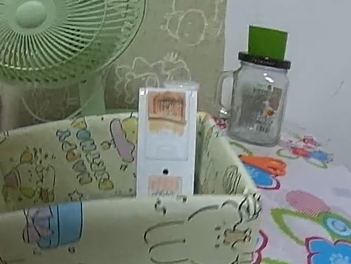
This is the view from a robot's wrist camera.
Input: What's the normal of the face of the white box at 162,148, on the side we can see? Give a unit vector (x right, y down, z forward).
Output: (0.08, -0.15, -0.98)
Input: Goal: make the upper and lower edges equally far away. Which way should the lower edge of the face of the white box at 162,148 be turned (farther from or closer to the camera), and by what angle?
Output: turn it 6° farther from the camera
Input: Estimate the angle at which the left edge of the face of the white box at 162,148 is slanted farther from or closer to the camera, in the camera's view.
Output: 3° closer
